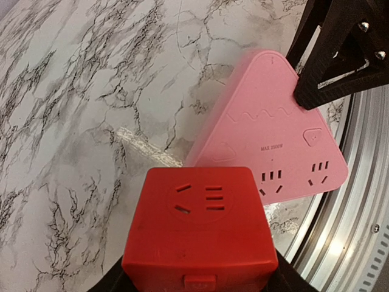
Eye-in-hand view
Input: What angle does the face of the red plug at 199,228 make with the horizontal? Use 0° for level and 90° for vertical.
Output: 47 degrees
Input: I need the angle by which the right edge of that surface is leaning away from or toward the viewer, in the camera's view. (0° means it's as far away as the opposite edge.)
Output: 0 degrees
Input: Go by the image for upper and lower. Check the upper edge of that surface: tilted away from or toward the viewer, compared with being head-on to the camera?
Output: away from the viewer
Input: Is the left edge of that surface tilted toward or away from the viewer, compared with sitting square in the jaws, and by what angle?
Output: 1 degree toward the viewer
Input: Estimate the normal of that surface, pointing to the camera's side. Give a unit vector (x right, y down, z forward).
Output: (-0.01, -0.87, -0.50)
